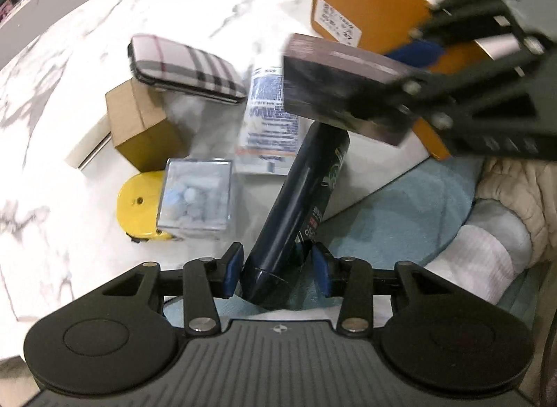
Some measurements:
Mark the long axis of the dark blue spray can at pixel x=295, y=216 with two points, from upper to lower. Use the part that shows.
x=334, y=126 and x=254, y=304
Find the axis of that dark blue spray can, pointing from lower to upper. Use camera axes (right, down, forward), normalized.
x=0.41, y=-0.86, z=0.29
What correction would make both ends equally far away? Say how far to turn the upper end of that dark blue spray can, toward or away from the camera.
Turn it 18° toward the camera.
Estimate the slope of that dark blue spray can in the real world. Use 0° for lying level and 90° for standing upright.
2°.
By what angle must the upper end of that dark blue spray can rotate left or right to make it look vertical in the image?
Turn it 24° left.
